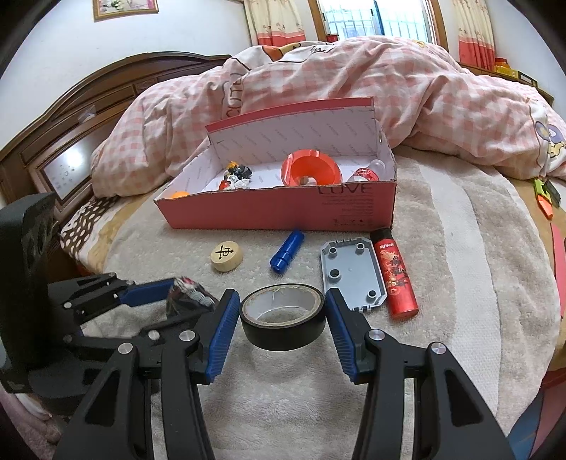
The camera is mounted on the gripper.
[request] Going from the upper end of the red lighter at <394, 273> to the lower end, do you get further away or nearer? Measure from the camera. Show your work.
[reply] Ends: lower <405, 319>; upper <380, 228>
Axis, upper to lower (right, down, forward): x=-0.07, y=0.69, z=-0.72
Result: nearer
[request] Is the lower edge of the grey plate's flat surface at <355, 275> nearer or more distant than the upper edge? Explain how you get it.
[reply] Normal (right, down, forward): x=-0.22, y=-0.73, z=-0.64
Result: nearer
